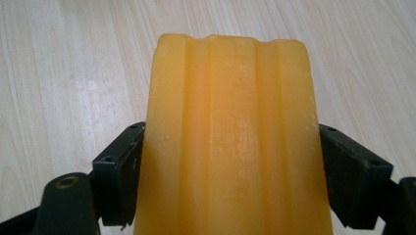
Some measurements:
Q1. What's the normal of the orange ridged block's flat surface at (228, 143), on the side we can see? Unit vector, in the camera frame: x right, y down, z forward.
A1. (0.02, -0.25, -0.97)

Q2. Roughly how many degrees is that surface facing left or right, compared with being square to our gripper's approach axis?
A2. 0°.

